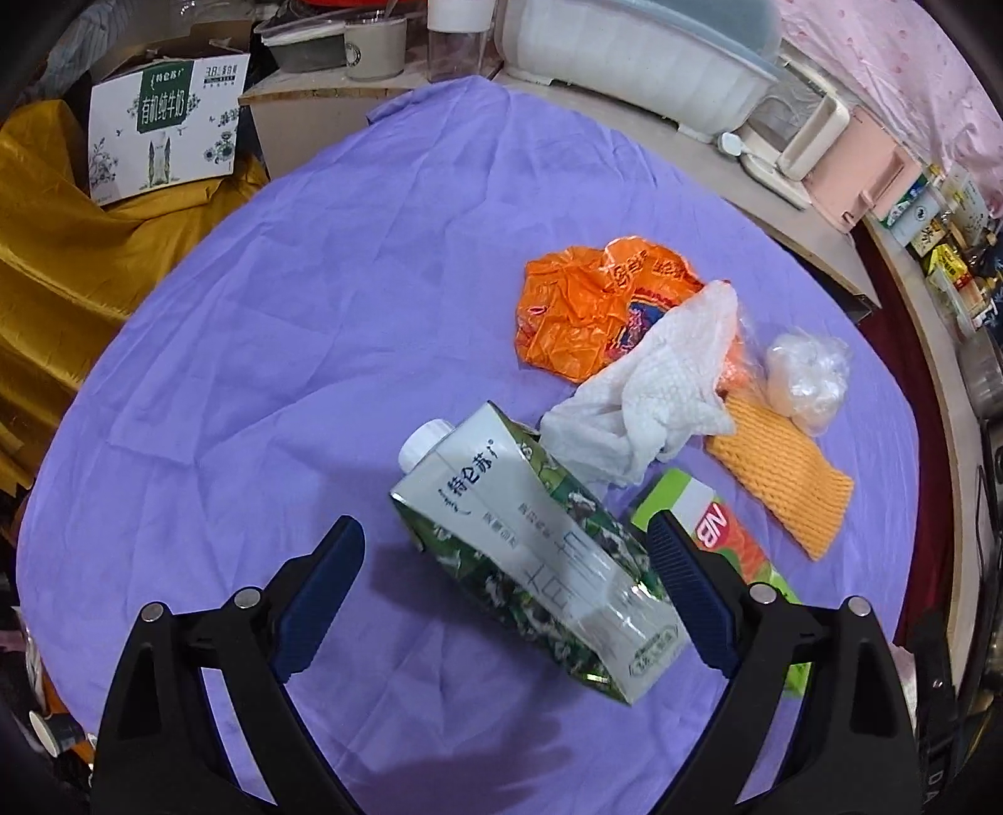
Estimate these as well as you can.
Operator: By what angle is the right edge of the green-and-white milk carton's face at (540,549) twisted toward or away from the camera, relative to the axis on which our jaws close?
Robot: Away from the camera by 9°.
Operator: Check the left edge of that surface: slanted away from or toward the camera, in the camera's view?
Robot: Toward the camera.
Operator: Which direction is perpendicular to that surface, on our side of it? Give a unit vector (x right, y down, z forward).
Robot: (0.16, -0.26, -0.95)
